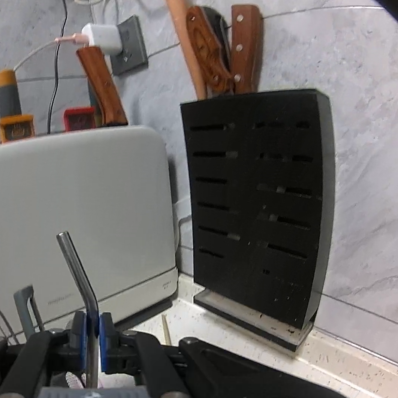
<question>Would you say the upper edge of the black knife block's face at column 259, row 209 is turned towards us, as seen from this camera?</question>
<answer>Yes.</answer>
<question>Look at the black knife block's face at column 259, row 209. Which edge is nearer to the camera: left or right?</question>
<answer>Right.</answer>
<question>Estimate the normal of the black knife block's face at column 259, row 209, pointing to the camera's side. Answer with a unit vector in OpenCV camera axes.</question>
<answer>[-0.66, 0.18, -0.73]</answer>
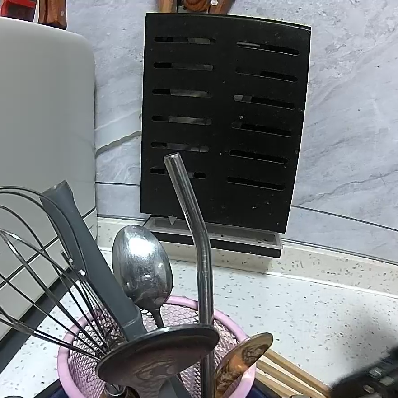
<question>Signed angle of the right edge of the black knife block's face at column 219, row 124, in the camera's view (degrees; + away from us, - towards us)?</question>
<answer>-8</answer>
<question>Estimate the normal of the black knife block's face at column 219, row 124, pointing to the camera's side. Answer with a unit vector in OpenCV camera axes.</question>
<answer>[-0.19, 0.23, -0.95]</answer>
